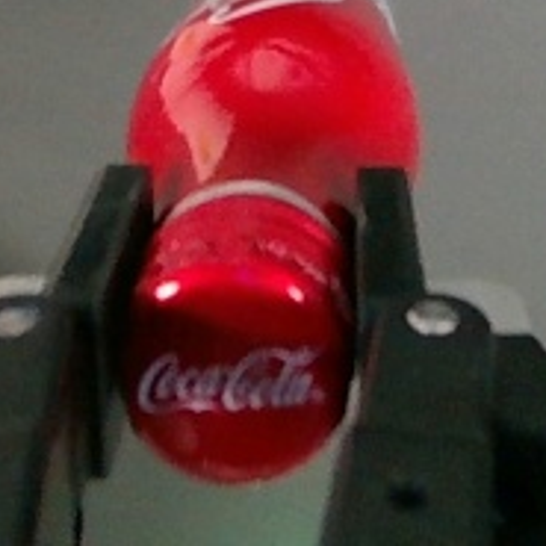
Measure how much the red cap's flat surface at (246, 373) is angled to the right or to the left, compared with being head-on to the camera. 2 degrees to the left
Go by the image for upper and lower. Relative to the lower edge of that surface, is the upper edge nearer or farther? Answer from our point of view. Nearer
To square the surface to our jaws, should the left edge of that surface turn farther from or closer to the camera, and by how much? Turn it 1 degree farther from the camera
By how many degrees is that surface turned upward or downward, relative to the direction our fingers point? 4 degrees downward
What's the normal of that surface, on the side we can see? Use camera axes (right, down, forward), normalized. [-0.01, 0.54, -0.84]
